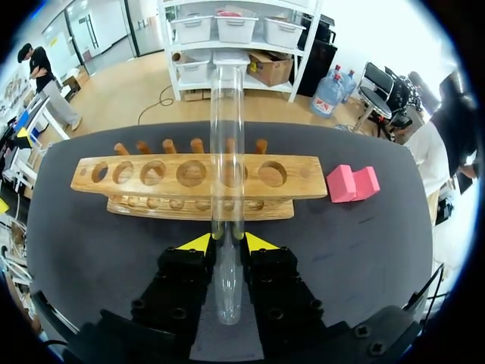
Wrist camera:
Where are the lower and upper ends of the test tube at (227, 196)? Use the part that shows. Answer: (229, 324) and (228, 66)
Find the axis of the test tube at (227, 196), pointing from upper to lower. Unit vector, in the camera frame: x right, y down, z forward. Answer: [0.00, 1.00, 0.01]
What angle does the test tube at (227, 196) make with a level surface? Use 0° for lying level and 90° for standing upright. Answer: 25°
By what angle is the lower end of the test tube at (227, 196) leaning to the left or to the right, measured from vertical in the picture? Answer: 0°
